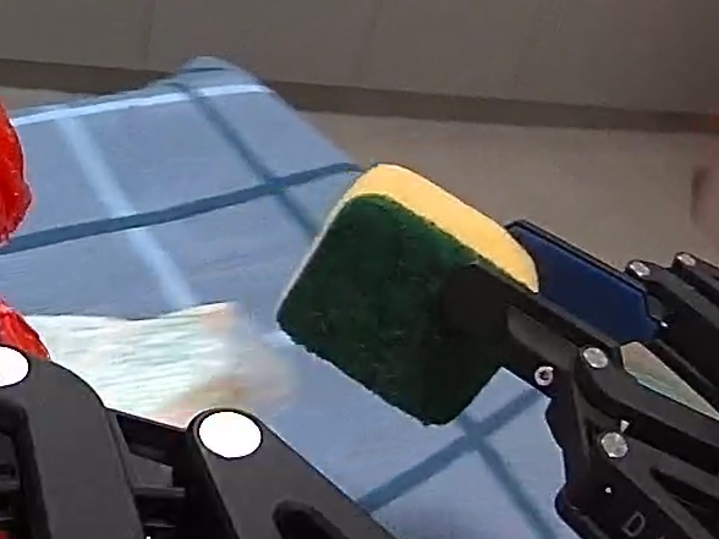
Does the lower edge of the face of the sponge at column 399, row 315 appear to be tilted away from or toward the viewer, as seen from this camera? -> Away from the viewer
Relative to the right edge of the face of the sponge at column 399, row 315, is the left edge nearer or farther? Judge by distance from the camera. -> Farther
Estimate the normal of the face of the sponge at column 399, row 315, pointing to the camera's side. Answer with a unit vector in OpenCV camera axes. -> (-0.28, 0.16, -0.95)
